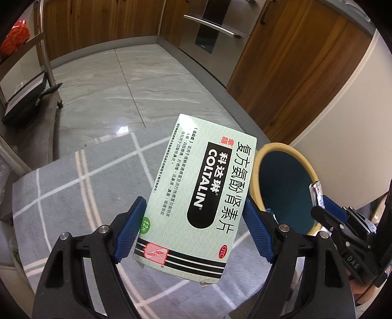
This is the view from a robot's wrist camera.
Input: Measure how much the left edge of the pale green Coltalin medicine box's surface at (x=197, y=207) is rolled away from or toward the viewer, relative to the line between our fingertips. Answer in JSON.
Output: {"direction": "toward", "degrees": 1}
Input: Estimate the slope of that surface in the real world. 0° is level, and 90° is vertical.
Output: 19 deg.
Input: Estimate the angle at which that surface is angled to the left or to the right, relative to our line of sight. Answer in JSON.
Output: {"direction": "right", "degrees": 3}
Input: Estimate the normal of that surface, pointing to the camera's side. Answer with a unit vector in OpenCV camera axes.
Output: (0.04, -0.27, -0.96)
